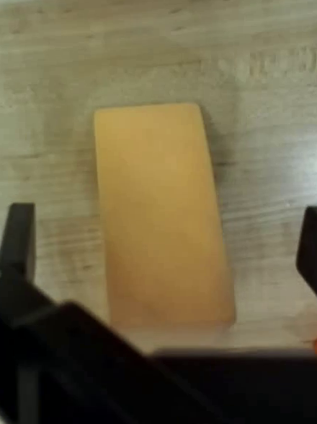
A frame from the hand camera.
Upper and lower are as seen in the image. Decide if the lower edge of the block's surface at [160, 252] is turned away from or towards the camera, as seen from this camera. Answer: towards
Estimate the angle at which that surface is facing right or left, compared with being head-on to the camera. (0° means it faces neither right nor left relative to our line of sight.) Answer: right by 4°
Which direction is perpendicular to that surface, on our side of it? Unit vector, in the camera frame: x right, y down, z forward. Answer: x=0.06, y=-0.41, z=-0.91
